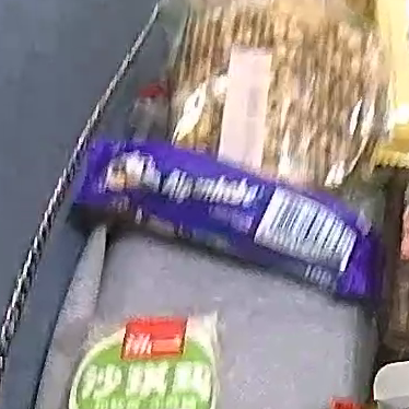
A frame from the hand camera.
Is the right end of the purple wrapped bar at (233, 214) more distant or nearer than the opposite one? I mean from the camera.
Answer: Nearer.
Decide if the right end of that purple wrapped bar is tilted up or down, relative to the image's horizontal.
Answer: Down.
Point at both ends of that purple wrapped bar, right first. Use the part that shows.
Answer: (386, 268) and (80, 166)
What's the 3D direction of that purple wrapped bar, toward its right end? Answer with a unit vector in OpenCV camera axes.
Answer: (0.91, 0.32, -0.26)
